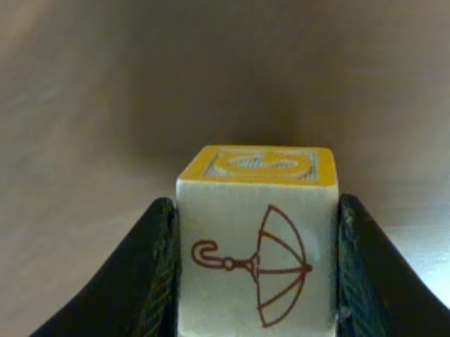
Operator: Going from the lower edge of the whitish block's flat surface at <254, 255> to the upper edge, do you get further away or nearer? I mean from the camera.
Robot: Nearer
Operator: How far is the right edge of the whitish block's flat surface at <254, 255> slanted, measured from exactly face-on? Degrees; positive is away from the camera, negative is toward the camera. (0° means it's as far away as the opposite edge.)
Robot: -3
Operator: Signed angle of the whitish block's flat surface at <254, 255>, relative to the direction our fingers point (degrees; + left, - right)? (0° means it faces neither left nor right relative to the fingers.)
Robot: 4
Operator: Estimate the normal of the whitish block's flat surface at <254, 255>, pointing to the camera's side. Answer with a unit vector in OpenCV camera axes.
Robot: x=-0.11, y=0.18, z=-0.98
